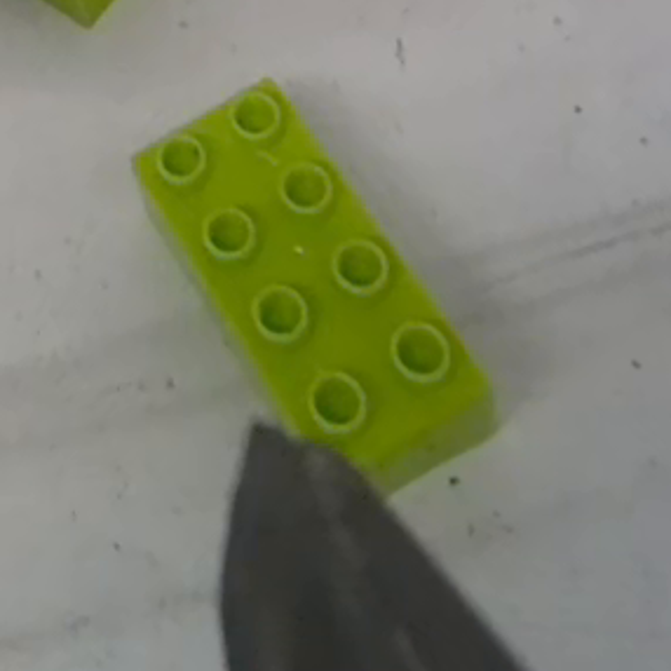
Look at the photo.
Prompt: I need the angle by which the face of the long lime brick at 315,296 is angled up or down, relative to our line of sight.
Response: up by 24 degrees

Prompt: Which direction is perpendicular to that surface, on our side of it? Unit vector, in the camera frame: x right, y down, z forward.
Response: x=-0.04, y=-0.39, z=-0.92

